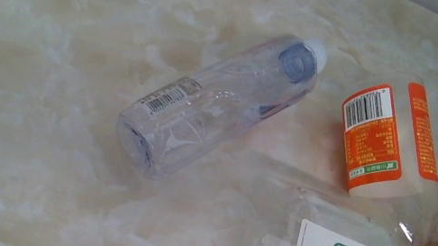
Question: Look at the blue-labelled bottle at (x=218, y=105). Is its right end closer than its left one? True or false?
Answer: false

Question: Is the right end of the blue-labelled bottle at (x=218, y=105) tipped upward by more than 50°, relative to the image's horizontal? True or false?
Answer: false

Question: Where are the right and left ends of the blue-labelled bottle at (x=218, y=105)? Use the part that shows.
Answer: (x=322, y=46) and (x=128, y=156)

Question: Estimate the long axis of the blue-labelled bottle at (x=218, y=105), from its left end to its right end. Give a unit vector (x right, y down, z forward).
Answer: [0.68, -0.40, 0.61]

